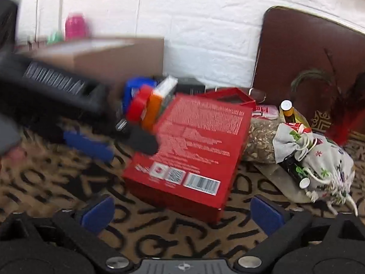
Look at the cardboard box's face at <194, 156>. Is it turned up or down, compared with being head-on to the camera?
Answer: up
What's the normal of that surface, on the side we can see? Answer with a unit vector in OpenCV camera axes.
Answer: [-0.09, -0.66, -0.75]
